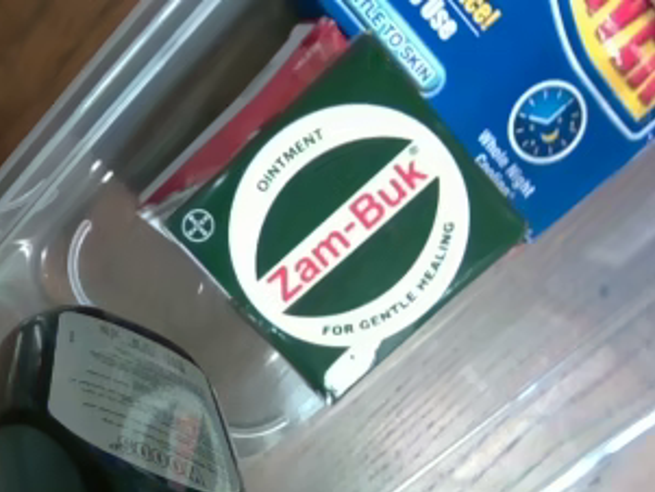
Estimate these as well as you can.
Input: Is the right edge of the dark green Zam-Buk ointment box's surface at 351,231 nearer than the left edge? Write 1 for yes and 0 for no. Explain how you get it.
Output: Normal (right, down, forward): [0.22, 0.06, -0.97]
Result: 0
